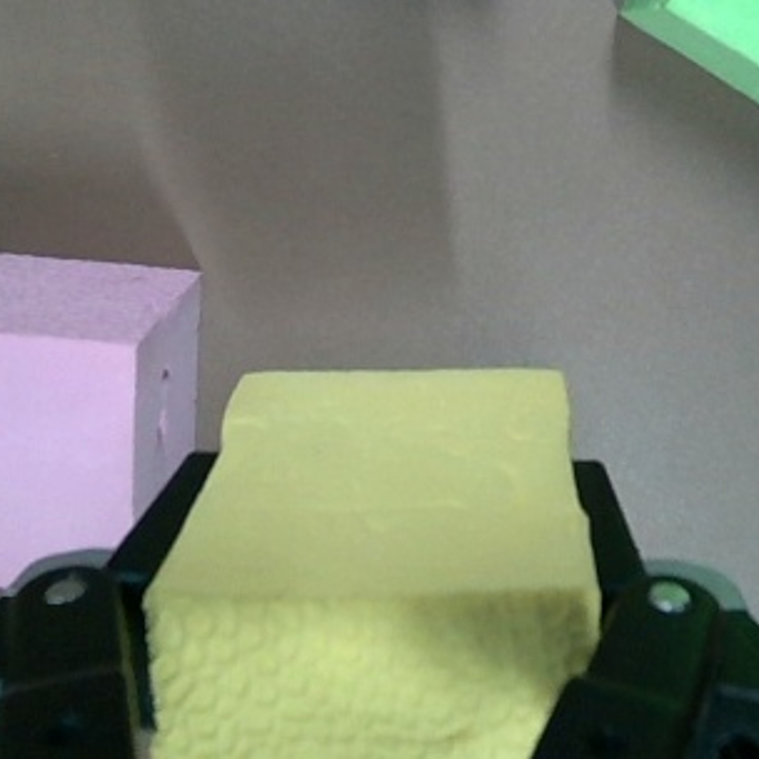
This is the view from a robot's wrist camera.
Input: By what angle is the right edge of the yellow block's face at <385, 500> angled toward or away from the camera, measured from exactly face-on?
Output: toward by 3°
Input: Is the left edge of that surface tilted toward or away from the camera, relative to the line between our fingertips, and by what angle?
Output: toward by 1°
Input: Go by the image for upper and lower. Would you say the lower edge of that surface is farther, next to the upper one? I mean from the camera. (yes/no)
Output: no
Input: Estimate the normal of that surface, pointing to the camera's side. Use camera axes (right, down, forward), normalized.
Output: [-0.03, -0.91, -0.41]
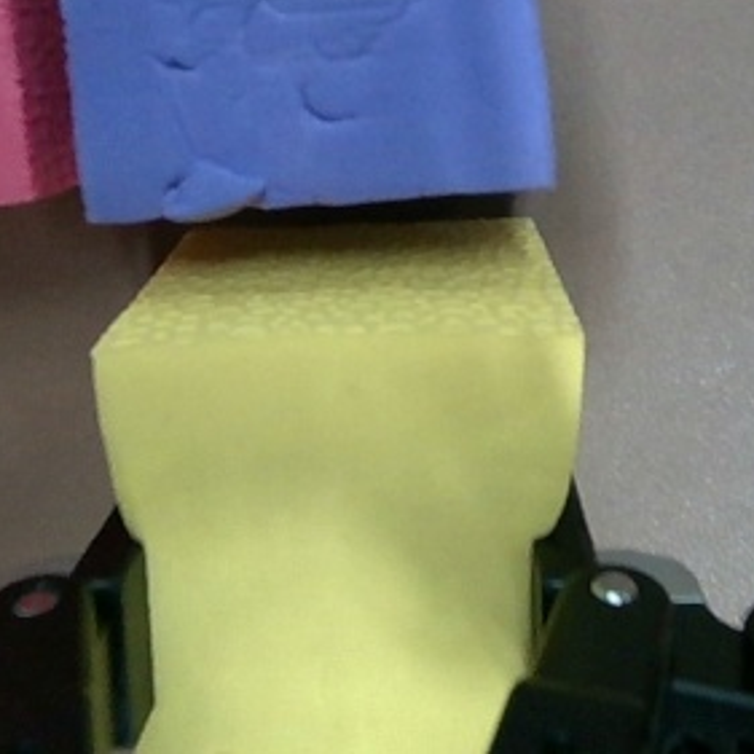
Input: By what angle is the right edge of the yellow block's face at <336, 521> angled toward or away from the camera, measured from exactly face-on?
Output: toward by 7°
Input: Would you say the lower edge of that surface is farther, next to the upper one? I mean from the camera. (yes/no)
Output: yes
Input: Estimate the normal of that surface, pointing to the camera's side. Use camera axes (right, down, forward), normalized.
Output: [-0.08, 0.36, -0.93]
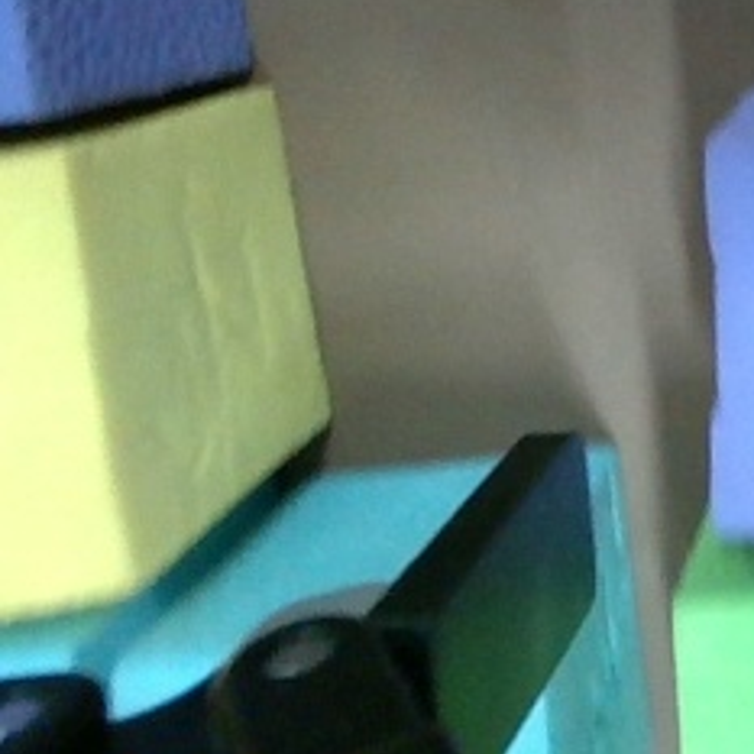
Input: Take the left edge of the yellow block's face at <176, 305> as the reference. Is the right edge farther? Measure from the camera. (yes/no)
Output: yes
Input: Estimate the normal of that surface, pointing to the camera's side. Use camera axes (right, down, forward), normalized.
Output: [0.90, -0.04, -0.44]
